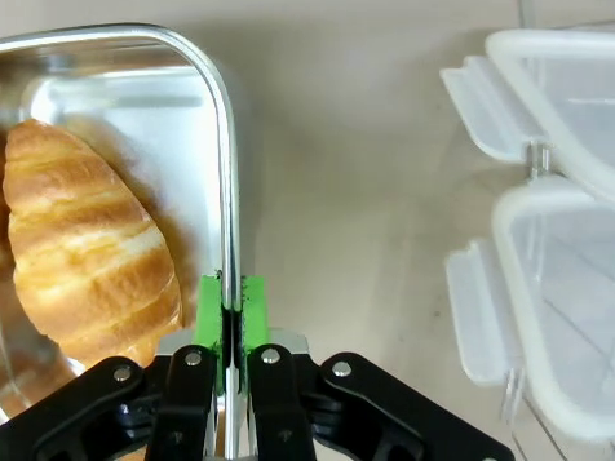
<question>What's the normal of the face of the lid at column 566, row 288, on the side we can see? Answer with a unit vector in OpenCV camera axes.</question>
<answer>[-0.05, 0.32, -0.95]</answer>
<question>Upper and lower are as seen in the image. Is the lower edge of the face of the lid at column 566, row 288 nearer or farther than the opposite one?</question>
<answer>farther</answer>
